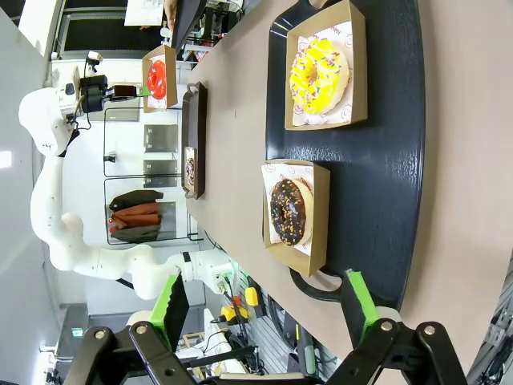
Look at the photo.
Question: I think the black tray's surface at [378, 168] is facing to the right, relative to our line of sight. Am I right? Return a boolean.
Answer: false

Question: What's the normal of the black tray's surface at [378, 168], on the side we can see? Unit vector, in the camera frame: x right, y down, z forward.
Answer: [-0.90, 0.04, -0.44]

